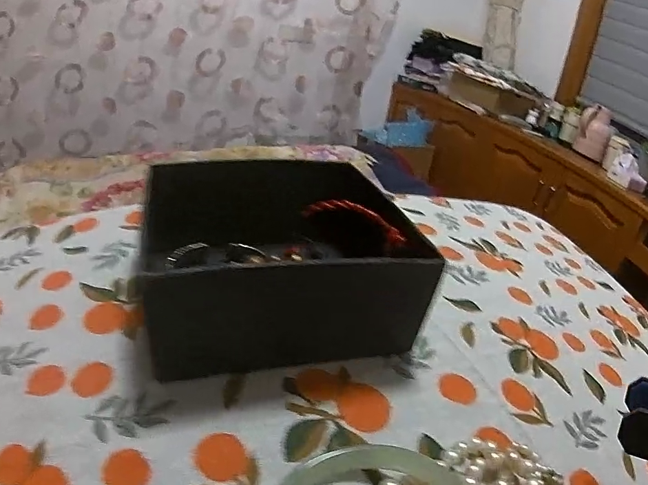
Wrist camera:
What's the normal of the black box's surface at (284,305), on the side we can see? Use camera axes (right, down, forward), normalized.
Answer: x=0.30, y=0.51, z=-0.80
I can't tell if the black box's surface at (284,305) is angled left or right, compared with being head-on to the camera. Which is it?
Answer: Right
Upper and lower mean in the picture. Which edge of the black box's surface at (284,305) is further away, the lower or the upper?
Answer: Lower
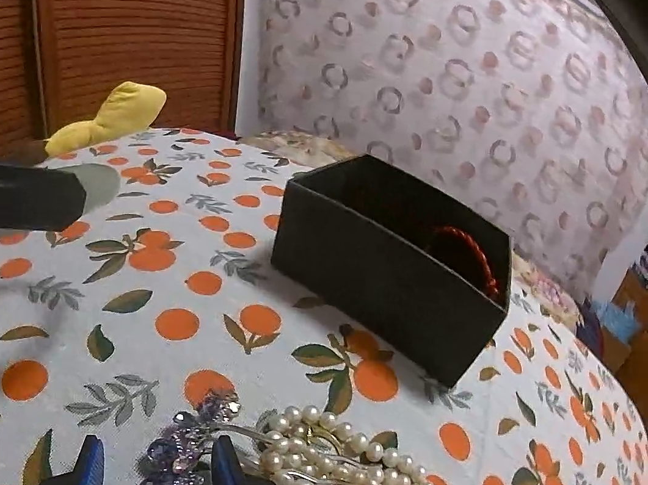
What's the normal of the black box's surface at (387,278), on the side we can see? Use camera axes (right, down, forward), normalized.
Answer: x=-0.45, y=0.34, z=-0.82
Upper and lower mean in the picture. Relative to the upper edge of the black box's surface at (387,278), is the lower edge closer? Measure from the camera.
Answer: No
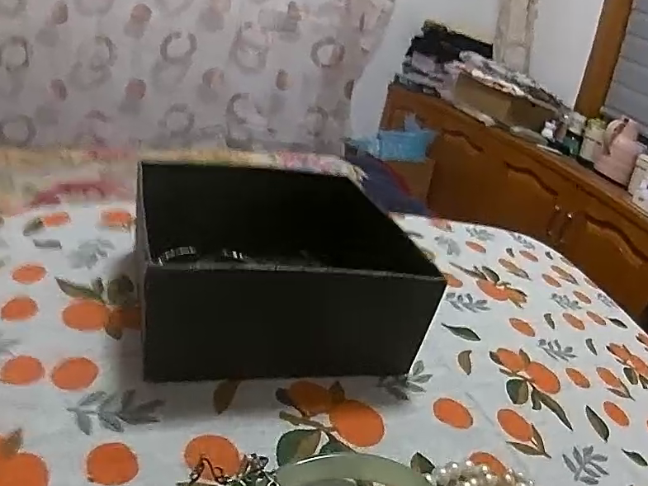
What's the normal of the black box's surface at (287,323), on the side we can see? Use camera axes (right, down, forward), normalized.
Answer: x=0.31, y=0.48, z=-0.82
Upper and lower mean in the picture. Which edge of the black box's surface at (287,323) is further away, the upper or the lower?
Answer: Lower
